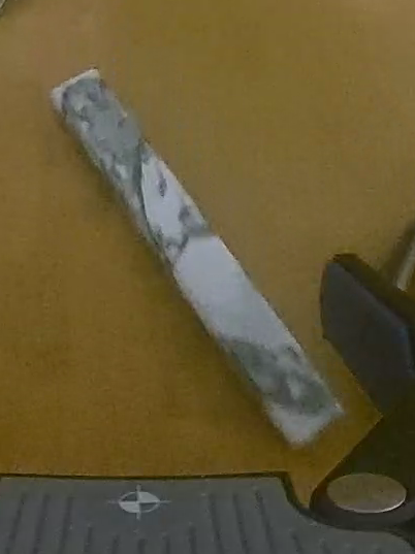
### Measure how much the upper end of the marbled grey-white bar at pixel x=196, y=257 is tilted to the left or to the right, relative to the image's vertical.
To the left by 35°.

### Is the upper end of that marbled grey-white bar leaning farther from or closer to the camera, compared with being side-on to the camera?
Farther from the camera.

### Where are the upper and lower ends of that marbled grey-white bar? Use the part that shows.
x=70, y=76 and x=322, y=434

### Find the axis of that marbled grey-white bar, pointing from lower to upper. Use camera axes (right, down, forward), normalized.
x=-0.56, y=-0.79, z=0.26

